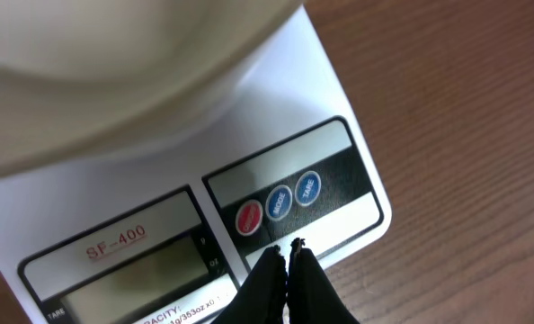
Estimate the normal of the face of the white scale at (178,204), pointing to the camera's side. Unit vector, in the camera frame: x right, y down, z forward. x=0.14, y=0.01, z=-0.99
